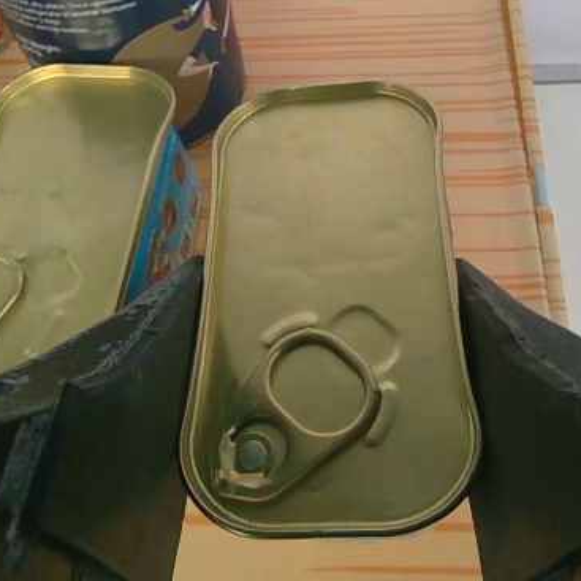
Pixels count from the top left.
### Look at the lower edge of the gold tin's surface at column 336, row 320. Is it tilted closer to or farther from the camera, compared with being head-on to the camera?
closer to the camera

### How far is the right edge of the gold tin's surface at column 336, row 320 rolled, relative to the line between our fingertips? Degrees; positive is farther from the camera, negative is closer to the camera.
-7

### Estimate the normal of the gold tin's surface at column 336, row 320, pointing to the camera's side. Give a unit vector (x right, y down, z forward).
[-0.17, -0.41, -0.89]

